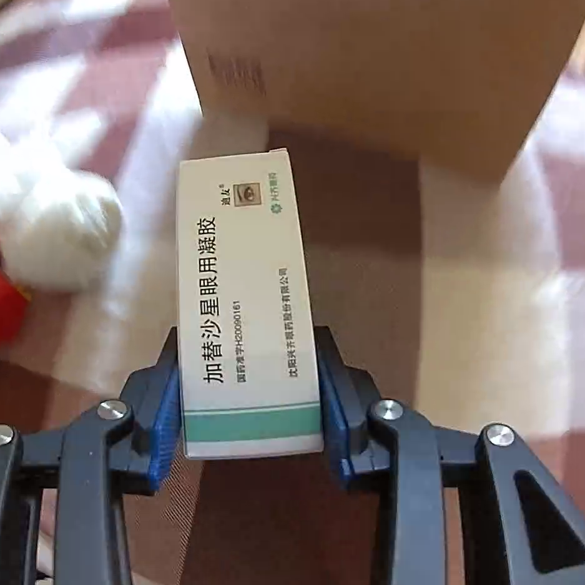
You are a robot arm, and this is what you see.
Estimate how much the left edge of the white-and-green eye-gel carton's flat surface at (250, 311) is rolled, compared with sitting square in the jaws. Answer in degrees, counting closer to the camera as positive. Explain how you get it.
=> Normal (right, down, forward): (0.04, -0.25, -0.97)
Line between the fingertips: (0.99, -0.01, 0.11)
Result: -4
